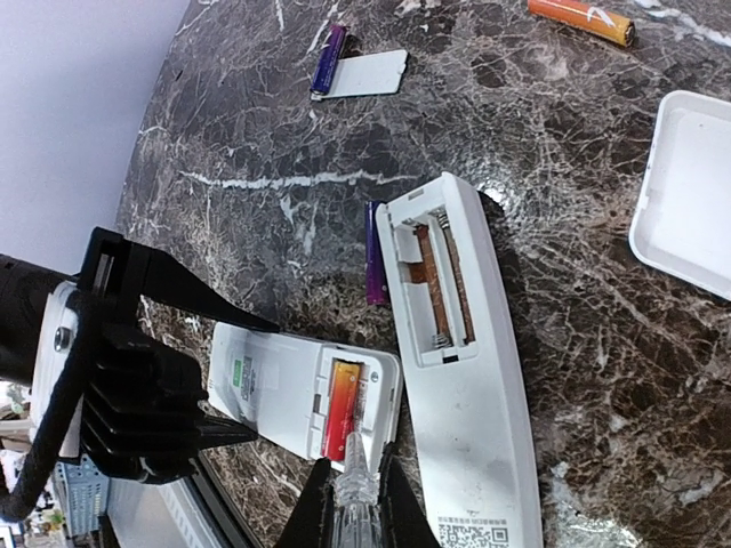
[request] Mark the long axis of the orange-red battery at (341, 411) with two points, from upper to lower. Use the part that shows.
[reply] (348, 362) and (333, 460)
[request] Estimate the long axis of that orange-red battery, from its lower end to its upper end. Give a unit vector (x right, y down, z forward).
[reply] (0.14, -0.99, 0.10)
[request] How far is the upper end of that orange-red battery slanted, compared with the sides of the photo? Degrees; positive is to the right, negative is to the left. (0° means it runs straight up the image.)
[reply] 8
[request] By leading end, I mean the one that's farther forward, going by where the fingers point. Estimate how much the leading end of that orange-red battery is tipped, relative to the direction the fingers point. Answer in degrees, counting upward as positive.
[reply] 59
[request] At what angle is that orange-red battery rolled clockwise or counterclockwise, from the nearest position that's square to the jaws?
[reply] 10 degrees CW
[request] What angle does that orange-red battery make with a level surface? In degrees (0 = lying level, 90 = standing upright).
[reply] 4 degrees
